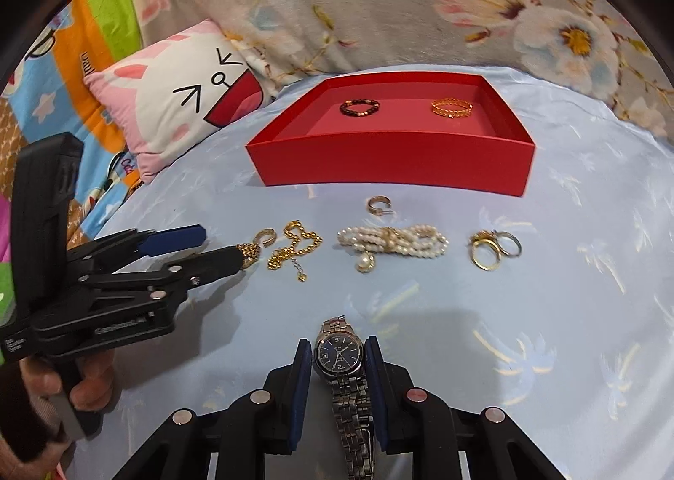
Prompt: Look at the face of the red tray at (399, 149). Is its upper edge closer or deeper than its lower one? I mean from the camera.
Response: closer

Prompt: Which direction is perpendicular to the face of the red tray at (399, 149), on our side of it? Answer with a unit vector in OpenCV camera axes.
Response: [-0.28, 0.75, -0.60]

